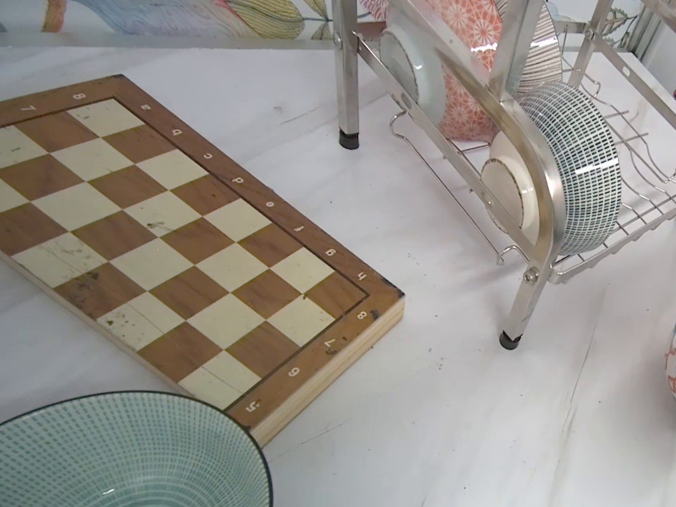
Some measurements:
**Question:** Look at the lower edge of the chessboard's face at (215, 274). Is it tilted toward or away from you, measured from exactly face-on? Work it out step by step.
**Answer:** Normal (right, down, forward): x=-0.03, y=-0.64, z=-0.77
Result: Toward me

